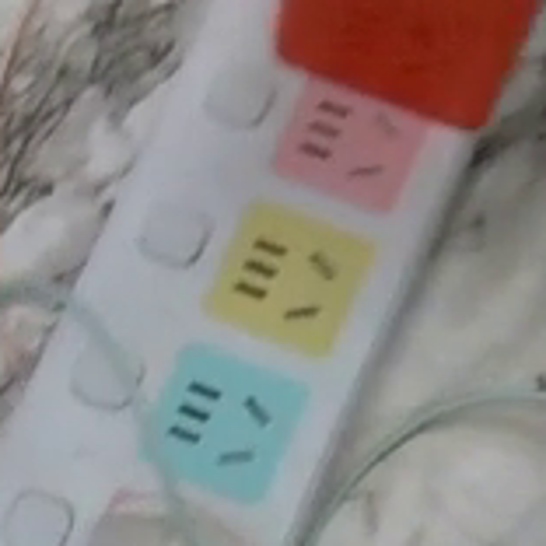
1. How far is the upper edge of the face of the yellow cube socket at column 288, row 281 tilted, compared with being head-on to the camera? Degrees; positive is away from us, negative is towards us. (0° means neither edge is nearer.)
24
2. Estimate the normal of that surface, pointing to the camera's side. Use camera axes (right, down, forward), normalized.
x=0.07, y=-0.42, z=-0.91
